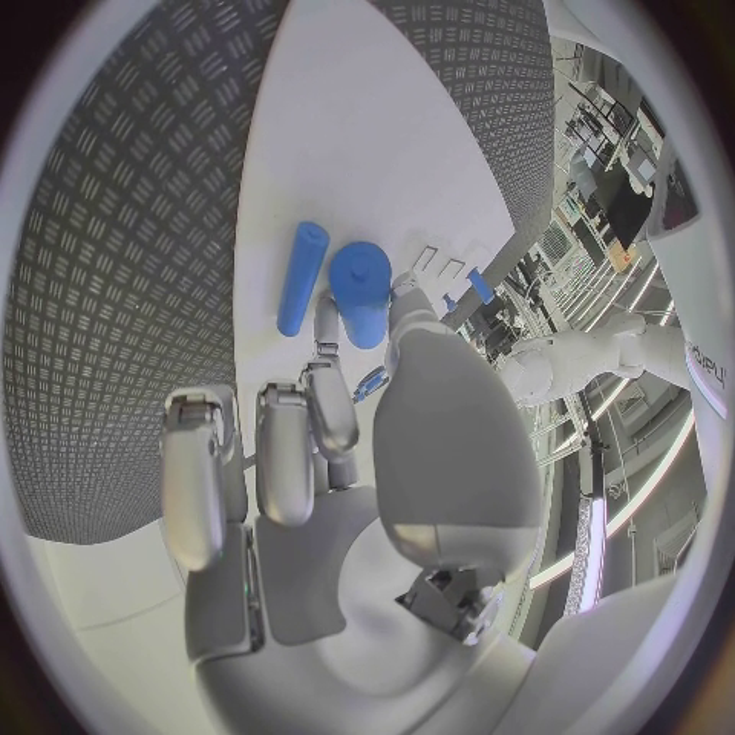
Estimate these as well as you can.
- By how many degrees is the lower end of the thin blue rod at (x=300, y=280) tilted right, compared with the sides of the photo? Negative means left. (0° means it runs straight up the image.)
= -16
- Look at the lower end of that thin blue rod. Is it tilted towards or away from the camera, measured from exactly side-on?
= Away from the camera.
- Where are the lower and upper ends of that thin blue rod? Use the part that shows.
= (x=285, y=335) and (x=317, y=224)
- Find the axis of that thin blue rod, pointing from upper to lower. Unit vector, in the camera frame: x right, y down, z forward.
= [-0.48, 0.53, 0.70]
